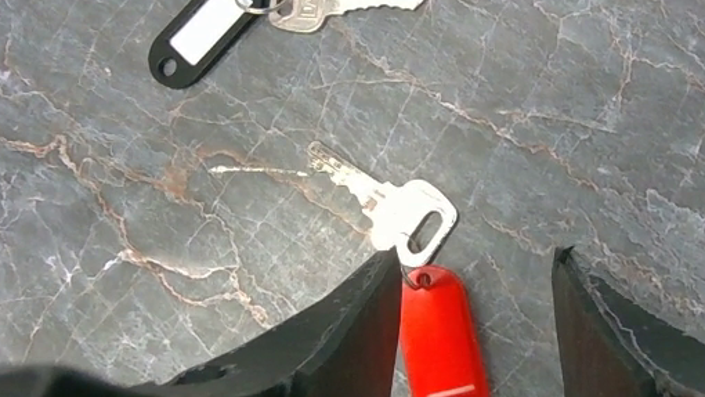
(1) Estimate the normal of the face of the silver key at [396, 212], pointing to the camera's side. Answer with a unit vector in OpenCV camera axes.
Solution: (-0.31, -0.16, -0.94)
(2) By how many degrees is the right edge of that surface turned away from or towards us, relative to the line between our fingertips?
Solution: 6° towards us
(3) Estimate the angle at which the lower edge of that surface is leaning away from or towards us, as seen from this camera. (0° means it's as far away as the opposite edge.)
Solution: 8° towards us
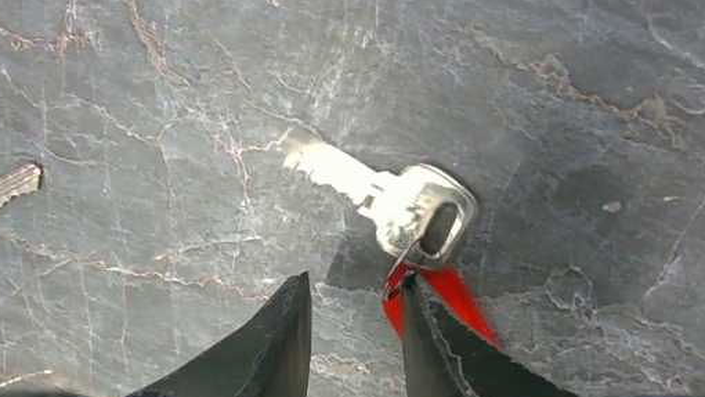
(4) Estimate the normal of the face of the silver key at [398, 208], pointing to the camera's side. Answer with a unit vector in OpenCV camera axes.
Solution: (-0.32, 0.20, -0.93)
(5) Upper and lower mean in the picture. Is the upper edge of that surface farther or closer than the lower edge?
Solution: Closer
